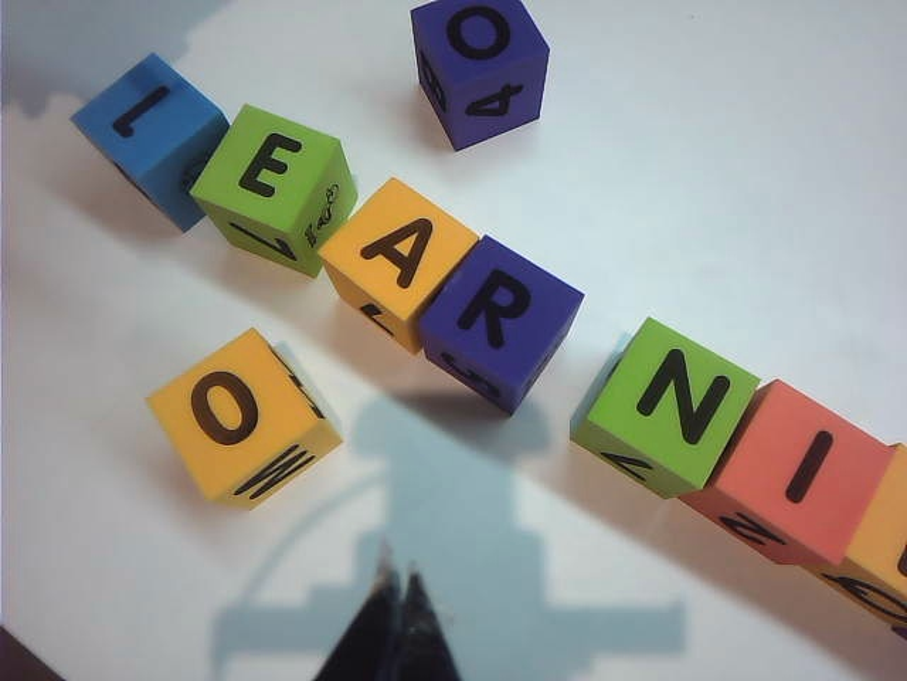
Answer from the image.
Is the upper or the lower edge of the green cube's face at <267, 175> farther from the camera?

Upper.

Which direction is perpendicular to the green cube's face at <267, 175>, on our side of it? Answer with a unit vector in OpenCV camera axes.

[-0.01, -0.28, -0.96]

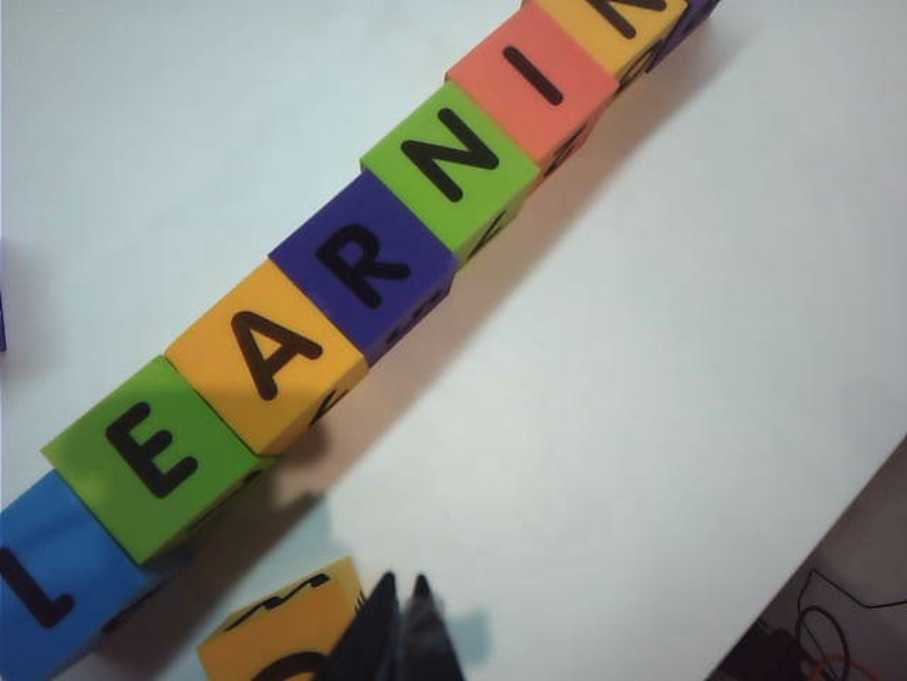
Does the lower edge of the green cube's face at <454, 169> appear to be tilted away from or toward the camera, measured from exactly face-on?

Toward.

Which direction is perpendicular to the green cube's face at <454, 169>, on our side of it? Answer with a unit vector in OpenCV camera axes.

[0.11, -0.17, -0.98]

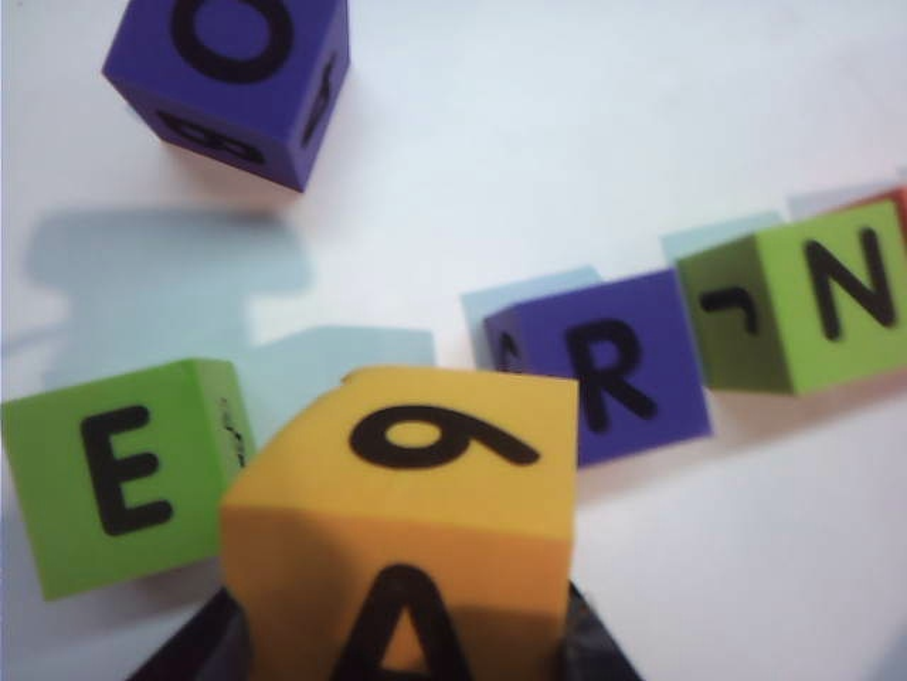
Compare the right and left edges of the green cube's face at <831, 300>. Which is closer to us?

Left.

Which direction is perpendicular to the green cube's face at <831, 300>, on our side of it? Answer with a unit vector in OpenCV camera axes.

[0.13, -0.06, -0.99]

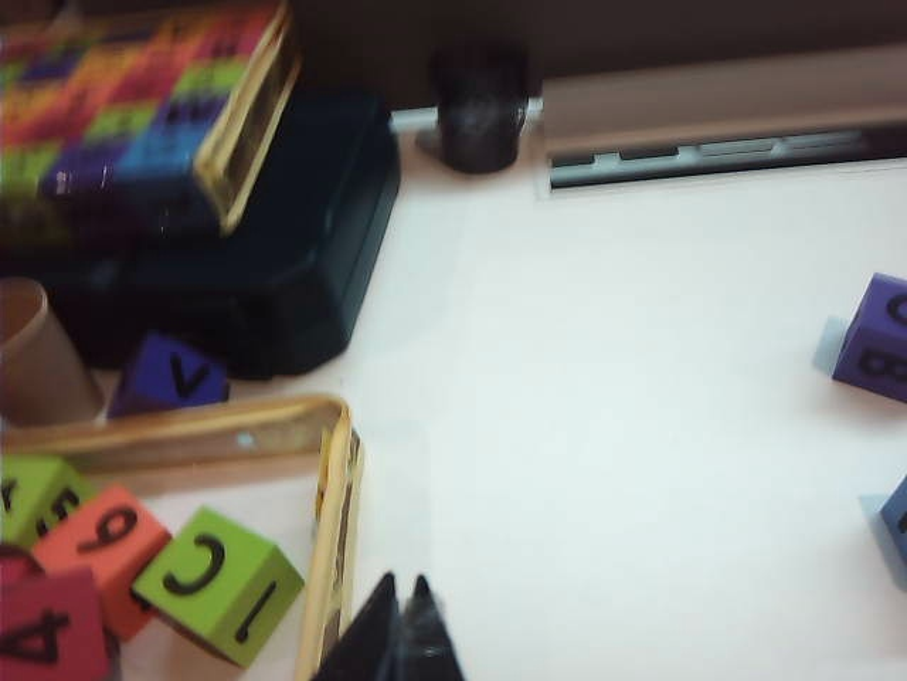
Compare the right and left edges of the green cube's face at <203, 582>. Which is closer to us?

Right.

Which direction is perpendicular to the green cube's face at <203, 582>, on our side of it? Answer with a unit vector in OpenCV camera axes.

[-0.12, -0.69, -0.72]

